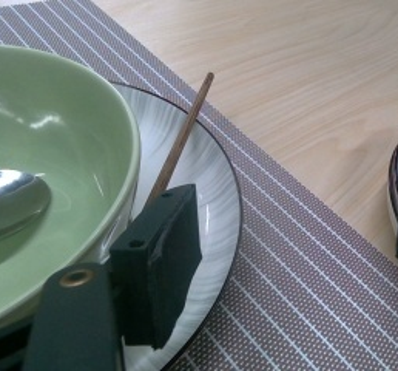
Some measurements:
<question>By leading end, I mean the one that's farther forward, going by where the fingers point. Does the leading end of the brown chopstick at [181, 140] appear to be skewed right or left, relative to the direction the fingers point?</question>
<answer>Right.</answer>
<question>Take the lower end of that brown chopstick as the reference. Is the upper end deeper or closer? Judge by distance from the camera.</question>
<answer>Deeper.</answer>
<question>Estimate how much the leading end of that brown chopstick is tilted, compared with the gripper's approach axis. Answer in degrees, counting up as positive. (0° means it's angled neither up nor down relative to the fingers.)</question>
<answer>31</answer>
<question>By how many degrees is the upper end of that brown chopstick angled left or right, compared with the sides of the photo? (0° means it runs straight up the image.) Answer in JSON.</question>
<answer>{"direction": "right", "degrees": 24}</answer>
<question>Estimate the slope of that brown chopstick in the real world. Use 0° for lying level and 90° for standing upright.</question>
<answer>0°.</answer>
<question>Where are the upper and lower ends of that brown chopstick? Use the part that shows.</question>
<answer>[212, 73] and [151, 206]</answer>
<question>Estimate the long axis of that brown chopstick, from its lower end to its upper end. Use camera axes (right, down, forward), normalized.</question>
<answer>x=0.26, y=-0.75, z=0.61</answer>
